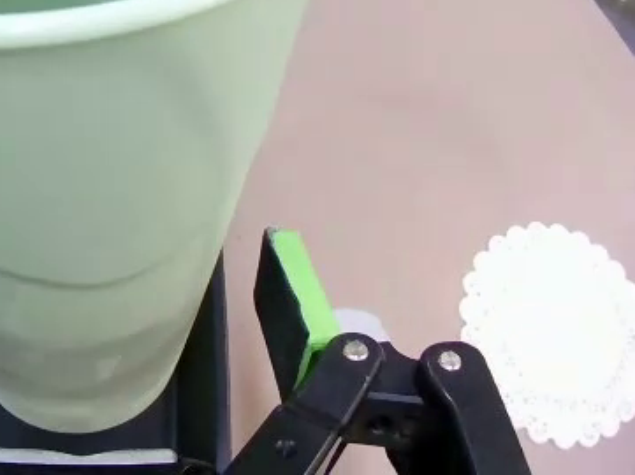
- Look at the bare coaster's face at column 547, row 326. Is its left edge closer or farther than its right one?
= closer
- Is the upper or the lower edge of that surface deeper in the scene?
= the upper edge
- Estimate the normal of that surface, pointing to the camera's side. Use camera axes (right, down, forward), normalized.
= x=0.25, y=-0.55, z=-0.80
